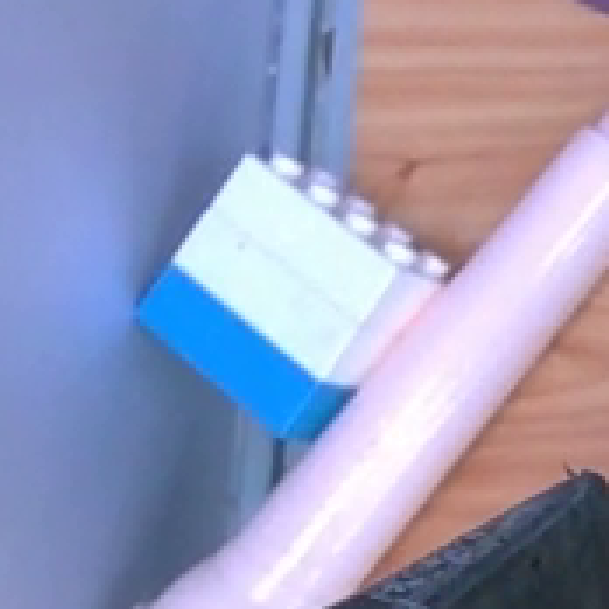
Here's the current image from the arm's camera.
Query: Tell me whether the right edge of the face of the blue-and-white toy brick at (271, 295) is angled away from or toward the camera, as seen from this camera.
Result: Toward
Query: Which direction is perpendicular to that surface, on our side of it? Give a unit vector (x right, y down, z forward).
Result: [-0.57, -0.19, -0.80]
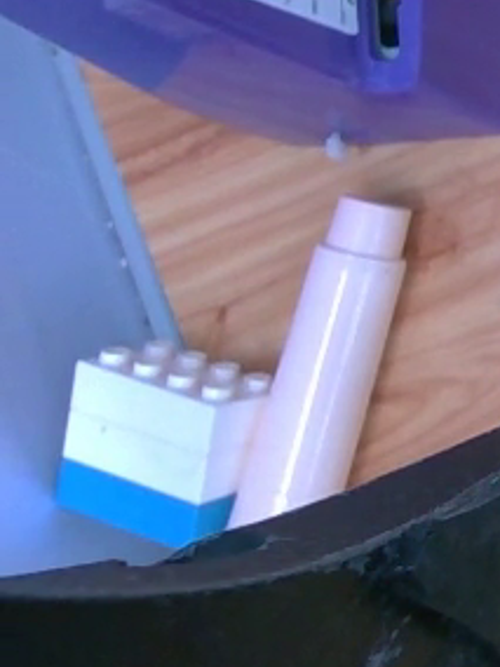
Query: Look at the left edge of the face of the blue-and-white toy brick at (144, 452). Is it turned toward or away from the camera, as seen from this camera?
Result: Away
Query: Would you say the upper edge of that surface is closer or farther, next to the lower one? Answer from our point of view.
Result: Closer
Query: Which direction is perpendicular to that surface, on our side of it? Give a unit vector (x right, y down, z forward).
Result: [-0.73, 0.11, -0.67]
